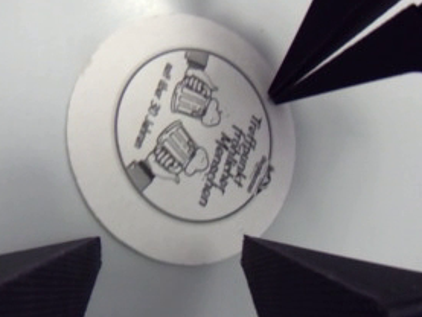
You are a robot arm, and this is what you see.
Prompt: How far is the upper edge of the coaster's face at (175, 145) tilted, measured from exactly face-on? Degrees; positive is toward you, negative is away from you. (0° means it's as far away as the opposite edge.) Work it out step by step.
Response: Normal (right, down, forward): (0.50, -0.08, -0.86)
Result: -7

